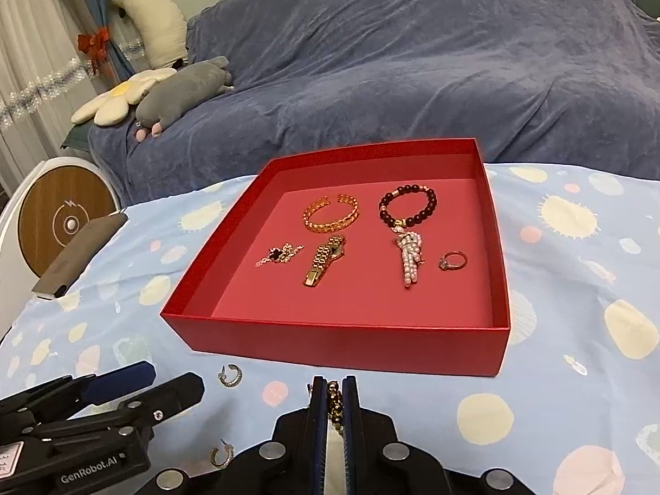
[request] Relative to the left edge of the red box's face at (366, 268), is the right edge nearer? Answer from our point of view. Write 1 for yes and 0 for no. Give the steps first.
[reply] Normal (right, down, forward): [-0.27, -0.74, -0.62]
Result: 1
